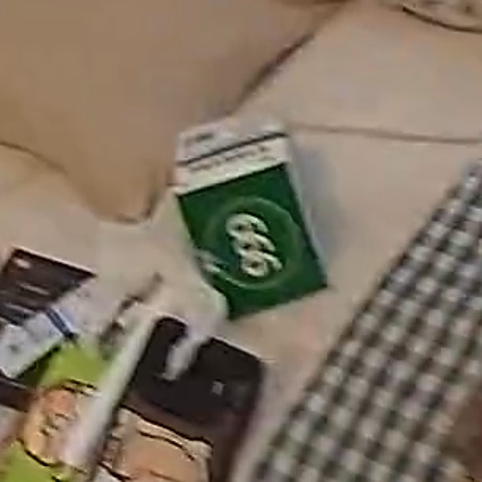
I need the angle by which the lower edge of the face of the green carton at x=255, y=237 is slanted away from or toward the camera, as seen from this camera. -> Away by 30 degrees
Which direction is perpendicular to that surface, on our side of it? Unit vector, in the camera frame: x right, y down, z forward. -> x=0.00, y=0.51, z=-0.86
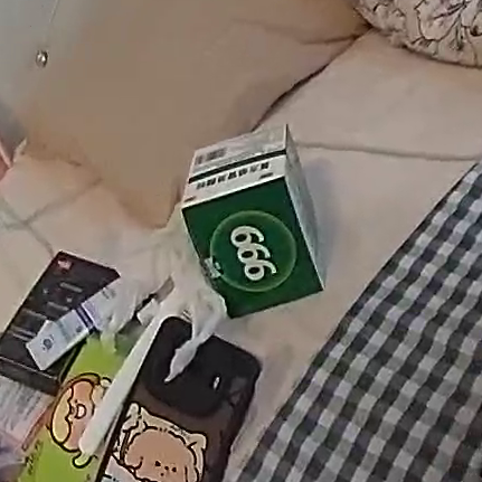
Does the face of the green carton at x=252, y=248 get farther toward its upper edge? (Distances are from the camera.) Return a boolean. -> False
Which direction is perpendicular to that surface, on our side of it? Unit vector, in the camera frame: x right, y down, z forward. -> x=-0.05, y=0.54, z=-0.84
